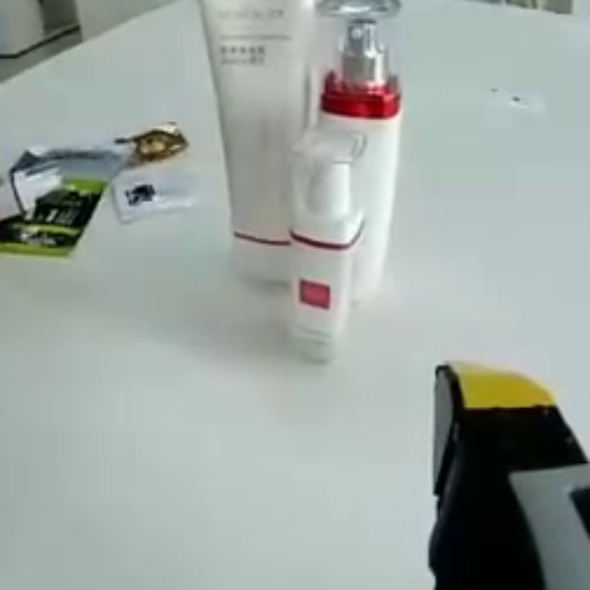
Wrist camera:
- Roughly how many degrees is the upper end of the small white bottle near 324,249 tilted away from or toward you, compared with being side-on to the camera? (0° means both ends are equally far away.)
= 36° toward me
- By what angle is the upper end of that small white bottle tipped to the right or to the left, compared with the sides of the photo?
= 2° to the right
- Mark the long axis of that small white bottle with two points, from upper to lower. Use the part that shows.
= 325,136 and 316,361
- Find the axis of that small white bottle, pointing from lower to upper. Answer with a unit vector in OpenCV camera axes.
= [0.01, -0.77, -0.63]
